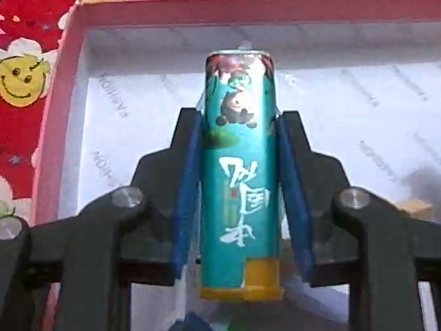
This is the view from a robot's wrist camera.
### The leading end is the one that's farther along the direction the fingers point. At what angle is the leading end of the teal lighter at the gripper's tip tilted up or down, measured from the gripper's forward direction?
up by 39°

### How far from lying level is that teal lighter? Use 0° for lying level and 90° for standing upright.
9°

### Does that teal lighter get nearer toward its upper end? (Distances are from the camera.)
no

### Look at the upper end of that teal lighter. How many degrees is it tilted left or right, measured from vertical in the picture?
0°

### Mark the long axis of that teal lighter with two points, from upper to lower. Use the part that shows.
(239, 50) and (240, 300)

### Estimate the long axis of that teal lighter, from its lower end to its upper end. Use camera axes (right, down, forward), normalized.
(0.02, -0.97, 0.25)

